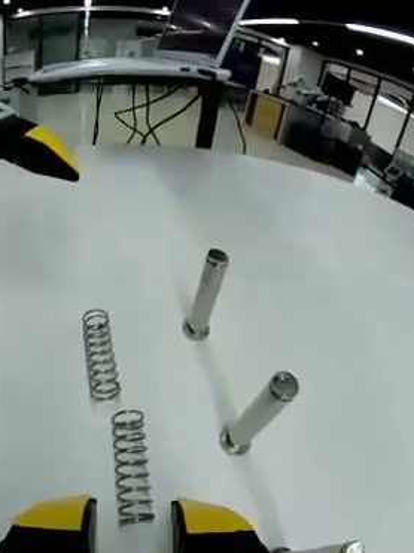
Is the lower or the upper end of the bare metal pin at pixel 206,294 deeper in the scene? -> Lower
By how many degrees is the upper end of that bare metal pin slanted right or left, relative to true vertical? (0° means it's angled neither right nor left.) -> 0°
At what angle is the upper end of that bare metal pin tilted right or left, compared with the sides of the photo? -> 17° right
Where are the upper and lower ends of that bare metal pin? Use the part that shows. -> 220,249 and 192,339
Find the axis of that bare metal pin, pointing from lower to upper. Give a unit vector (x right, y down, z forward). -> (0.22, -0.74, -0.64)
